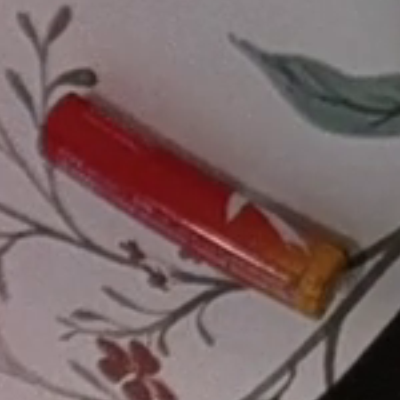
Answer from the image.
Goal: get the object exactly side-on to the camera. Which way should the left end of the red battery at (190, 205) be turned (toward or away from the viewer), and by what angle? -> Turn it 15 degrees toward the viewer
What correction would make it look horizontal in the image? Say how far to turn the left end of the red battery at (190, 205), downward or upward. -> Turn it 30 degrees down
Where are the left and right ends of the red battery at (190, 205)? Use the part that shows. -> (48, 114) and (338, 284)
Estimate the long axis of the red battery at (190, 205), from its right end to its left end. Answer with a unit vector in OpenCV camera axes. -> x=-0.85, y=-0.45, z=0.25
